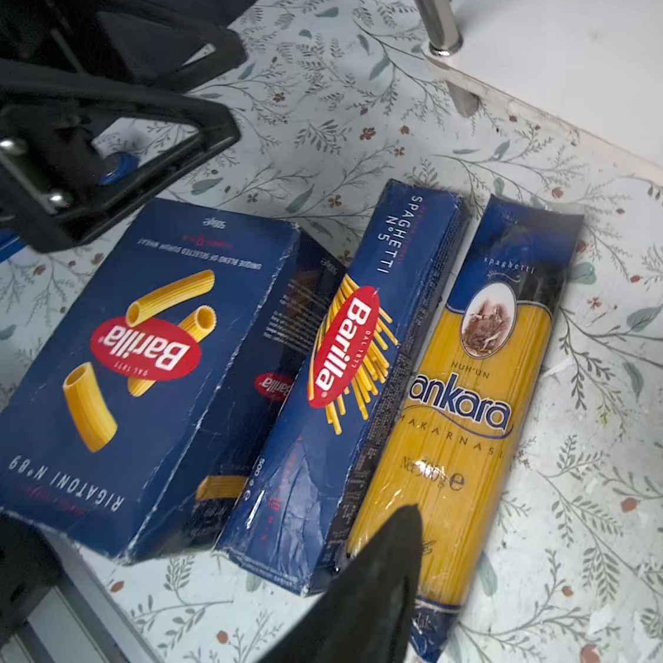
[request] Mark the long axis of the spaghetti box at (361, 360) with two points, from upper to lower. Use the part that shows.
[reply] (432, 181) and (270, 589)
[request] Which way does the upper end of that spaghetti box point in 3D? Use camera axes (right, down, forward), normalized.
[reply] x=0.36, y=-0.92, z=0.16
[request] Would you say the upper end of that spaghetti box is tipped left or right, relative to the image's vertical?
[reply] Right
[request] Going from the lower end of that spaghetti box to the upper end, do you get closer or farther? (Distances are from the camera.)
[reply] Farther
